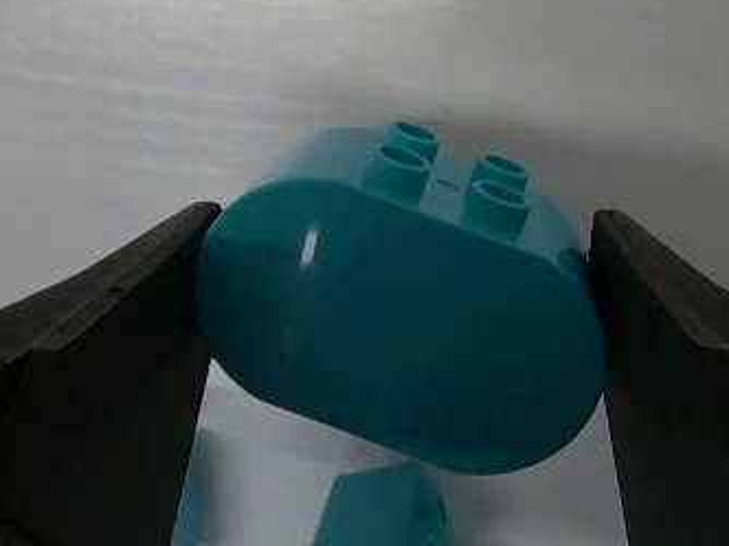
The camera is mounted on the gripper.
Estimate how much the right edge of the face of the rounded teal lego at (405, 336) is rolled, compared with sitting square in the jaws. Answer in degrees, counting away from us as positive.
-4

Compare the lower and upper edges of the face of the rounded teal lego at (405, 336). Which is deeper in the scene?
Lower

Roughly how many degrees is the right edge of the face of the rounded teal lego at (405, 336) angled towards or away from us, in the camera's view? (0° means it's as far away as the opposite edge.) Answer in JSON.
{"direction": "towards", "degrees": 8}

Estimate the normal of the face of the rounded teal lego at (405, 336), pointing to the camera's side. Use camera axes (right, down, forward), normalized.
x=-0.16, y=0.44, z=-0.88

